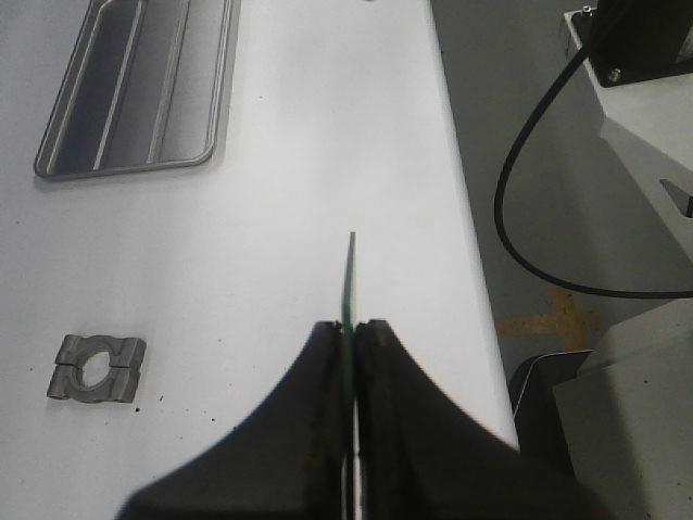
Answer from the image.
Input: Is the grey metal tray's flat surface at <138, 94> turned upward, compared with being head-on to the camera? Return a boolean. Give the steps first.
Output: Normal (right, down, forward): (-0.14, -0.47, -0.87)
Result: true
